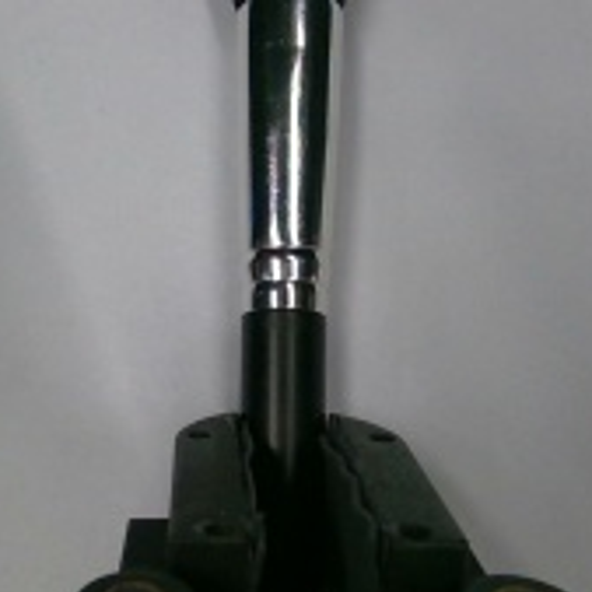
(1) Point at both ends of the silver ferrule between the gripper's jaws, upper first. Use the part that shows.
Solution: (298, 1) and (284, 307)
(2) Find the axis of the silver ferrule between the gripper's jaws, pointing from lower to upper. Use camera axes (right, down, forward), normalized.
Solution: x=0.04, y=-0.98, z=0.17
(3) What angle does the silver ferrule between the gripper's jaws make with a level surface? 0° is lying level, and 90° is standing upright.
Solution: 5°.
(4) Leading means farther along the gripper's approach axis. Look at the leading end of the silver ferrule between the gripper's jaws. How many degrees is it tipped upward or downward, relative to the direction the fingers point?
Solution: 72° upward.
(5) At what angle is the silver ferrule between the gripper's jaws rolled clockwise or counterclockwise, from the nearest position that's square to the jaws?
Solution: 2° clockwise.
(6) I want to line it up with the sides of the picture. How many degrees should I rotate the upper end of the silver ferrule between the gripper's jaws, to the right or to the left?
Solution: Turn it 3° to the left.
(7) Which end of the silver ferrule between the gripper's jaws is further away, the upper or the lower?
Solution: The upper end.
